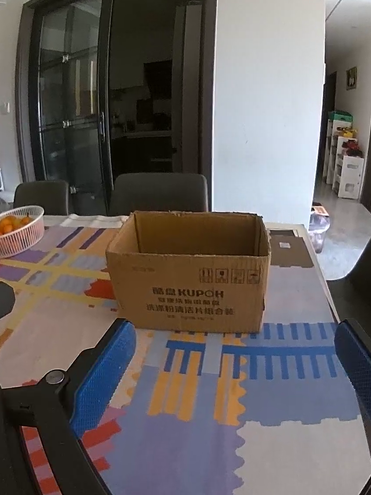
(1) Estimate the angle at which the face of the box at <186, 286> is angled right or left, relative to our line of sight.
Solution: left by 10 degrees
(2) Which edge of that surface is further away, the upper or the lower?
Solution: lower
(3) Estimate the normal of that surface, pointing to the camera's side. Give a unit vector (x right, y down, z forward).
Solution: (-0.15, 0.51, -0.84)
